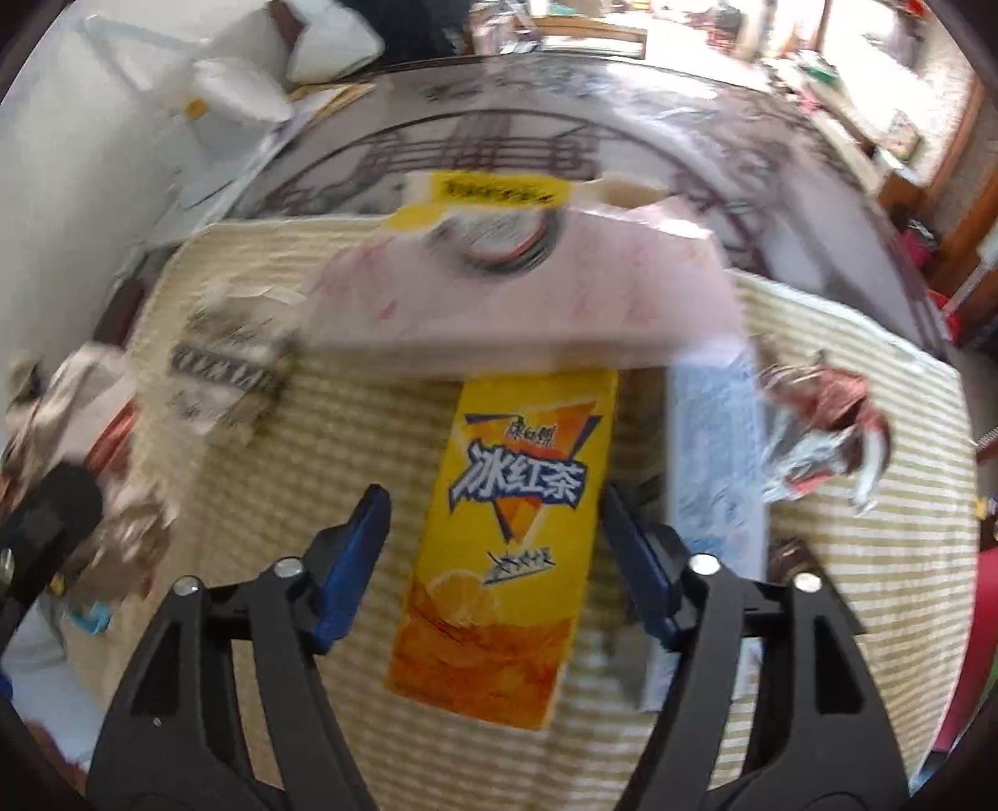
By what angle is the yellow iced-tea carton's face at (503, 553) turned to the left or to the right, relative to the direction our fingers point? 11° to the left.
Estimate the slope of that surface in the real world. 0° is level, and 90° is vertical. 3°.
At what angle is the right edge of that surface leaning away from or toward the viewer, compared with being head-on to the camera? 8° toward the viewer.
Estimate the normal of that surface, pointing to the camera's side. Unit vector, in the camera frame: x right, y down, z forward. [-0.14, -0.36, -0.92]
